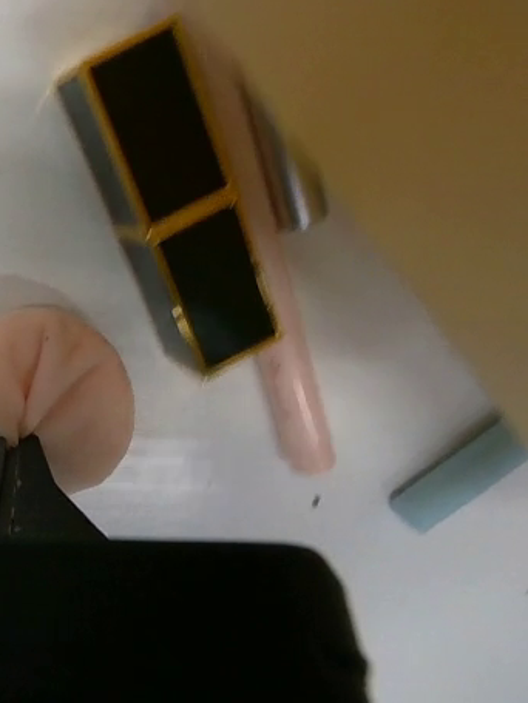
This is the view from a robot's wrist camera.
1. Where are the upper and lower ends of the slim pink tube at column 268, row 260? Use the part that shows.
column 218, row 34 and column 315, row 473
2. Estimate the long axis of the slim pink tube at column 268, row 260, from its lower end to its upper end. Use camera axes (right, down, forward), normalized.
[-0.20, -0.88, -0.42]
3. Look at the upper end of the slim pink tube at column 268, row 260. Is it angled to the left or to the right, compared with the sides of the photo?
Left
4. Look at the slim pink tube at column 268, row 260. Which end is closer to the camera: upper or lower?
Upper
